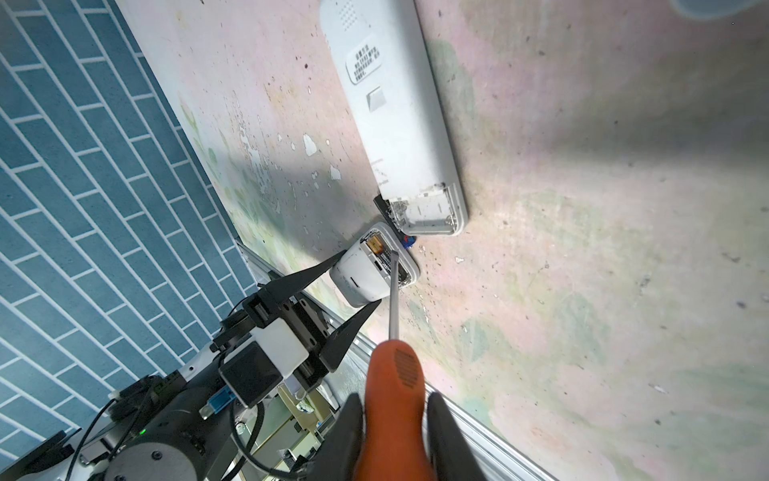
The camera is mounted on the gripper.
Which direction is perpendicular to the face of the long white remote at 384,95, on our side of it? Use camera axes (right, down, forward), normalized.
x=-0.68, y=0.47, z=-0.56
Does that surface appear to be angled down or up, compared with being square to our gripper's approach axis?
Down.
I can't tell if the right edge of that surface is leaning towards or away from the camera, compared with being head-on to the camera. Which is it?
Towards the camera.
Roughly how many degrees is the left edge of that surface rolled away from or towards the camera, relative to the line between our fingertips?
Away from the camera by 42°.
